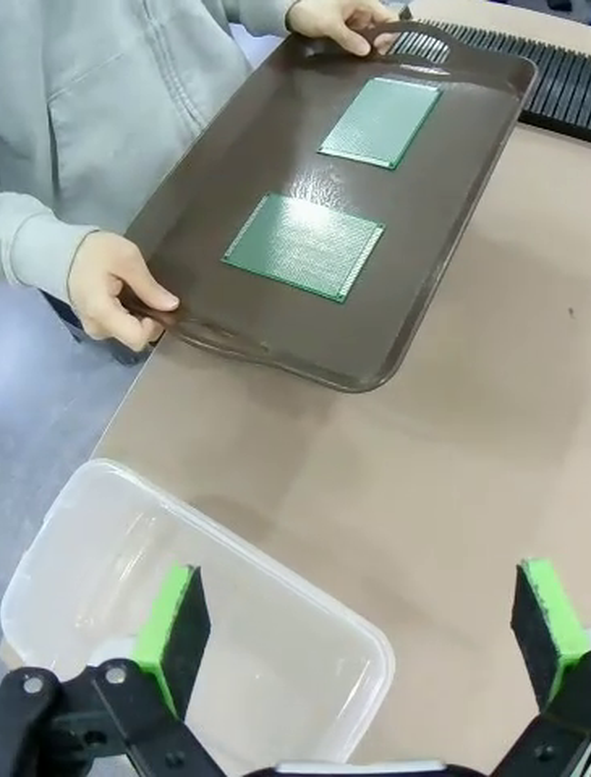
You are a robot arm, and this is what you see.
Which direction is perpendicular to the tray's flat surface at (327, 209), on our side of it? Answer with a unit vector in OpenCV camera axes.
x=-0.30, y=-0.37, z=-0.88
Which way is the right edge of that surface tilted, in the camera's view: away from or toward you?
Toward
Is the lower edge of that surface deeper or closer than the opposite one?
Closer
